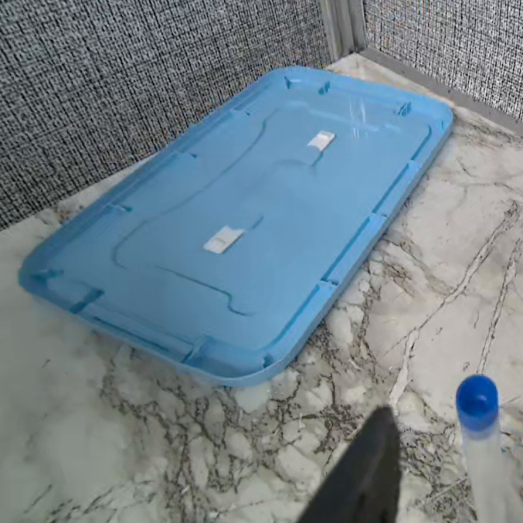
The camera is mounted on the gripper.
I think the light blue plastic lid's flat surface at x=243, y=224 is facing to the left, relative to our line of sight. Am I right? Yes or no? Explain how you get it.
Normal (right, down, forward): x=-0.26, y=-0.65, z=-0.71
Result: yes

